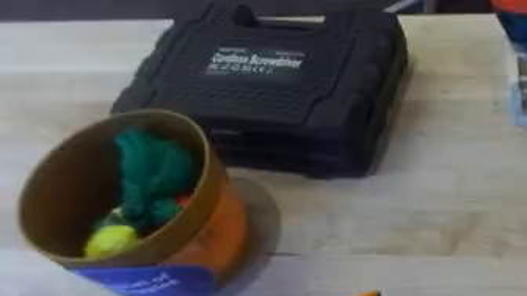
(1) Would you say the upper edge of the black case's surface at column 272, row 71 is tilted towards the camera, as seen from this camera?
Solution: Nope
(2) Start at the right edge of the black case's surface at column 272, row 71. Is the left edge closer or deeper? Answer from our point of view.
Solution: Deeper
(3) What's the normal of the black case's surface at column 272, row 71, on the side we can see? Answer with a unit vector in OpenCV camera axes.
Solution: (-0.36, -0.65, -0.67)
